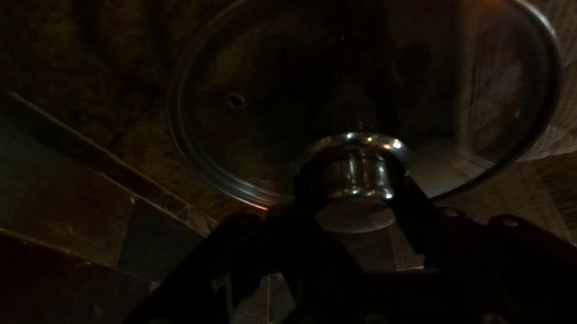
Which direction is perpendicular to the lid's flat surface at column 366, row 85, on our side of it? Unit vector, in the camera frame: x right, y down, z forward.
(-0.03, 0.77, -0.64)
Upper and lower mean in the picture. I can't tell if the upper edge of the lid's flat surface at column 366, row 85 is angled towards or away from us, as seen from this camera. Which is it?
towards
